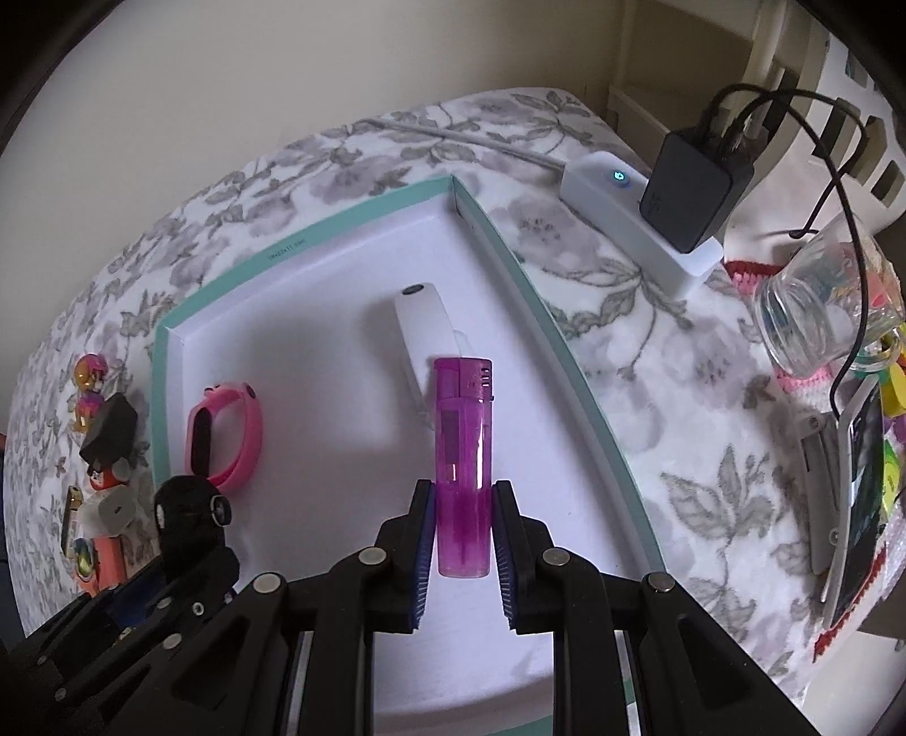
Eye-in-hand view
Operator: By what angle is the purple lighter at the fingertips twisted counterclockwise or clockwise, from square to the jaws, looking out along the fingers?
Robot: clockwise by 1 degree
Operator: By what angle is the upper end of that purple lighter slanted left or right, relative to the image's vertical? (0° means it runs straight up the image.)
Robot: right by 2 degrees
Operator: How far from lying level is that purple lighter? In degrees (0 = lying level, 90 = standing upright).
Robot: 13 degrees
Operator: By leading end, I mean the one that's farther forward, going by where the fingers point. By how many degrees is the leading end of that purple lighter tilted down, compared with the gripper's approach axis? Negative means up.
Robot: -71
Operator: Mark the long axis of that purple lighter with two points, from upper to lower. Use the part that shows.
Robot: (466, 357) and (461, 577)
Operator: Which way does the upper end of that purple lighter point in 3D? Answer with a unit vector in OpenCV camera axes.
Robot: [0.03, -0.99, 0.17]
